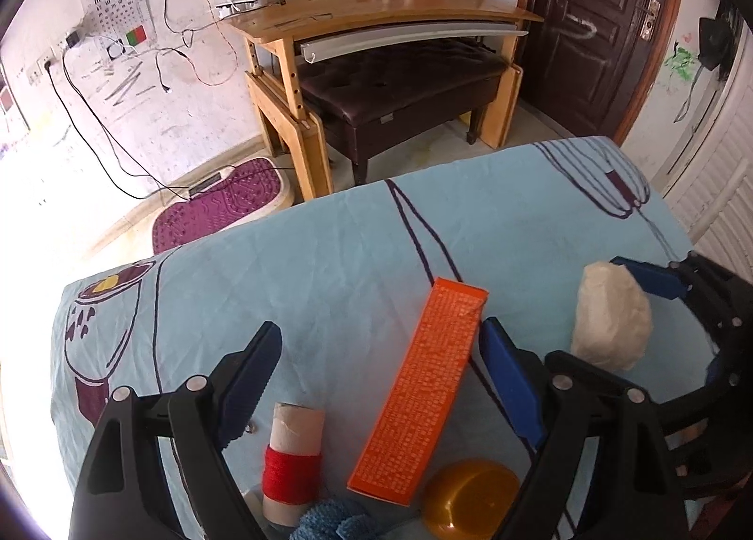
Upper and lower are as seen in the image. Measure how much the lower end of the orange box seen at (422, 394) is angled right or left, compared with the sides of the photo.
21° left
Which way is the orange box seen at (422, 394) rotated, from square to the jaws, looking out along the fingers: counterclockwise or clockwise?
clockwise
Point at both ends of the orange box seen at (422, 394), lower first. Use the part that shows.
(375, 499) and (459, 282)
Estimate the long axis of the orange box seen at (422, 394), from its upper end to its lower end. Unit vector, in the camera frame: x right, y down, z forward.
[-0.38, 0.83, -0.41]
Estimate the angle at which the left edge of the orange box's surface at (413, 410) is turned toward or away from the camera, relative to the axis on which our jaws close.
2° away
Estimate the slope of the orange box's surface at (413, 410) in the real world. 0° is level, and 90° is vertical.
2°
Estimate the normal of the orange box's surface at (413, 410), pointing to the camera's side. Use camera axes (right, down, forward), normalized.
[-0.03, -0.46, -0.89]
